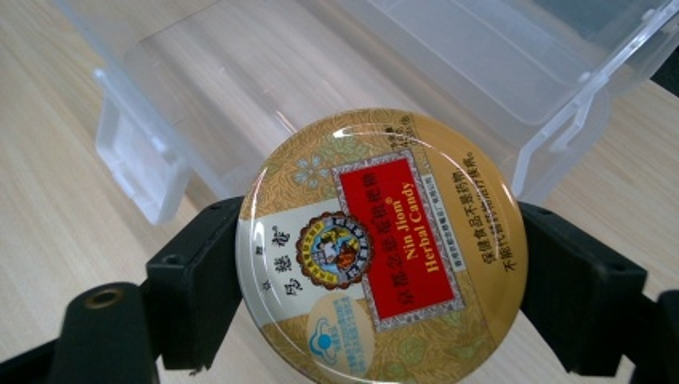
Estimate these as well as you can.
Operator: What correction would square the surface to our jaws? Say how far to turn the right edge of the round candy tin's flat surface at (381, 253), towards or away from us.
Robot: 0°
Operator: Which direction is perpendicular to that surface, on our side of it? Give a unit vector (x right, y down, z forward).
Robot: [0.01, -0.28, -0.96]
